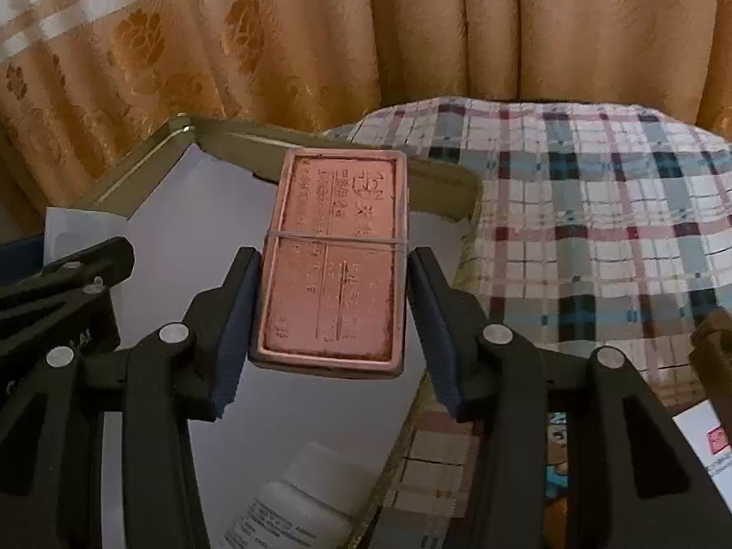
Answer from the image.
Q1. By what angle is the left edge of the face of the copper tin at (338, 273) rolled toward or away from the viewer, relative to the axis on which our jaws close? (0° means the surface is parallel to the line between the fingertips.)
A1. 6° away from the viewer

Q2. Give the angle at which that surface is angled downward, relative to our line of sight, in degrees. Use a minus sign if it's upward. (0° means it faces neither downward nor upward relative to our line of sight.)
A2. -20

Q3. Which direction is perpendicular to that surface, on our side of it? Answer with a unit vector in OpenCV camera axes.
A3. x=-0.02, y=-0.34, z=-0.94

